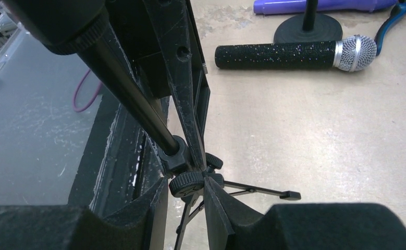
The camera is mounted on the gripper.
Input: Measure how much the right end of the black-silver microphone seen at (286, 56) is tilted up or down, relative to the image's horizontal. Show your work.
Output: Ends: right (376, 53); left (215, 58)
Result: 2 degrees up
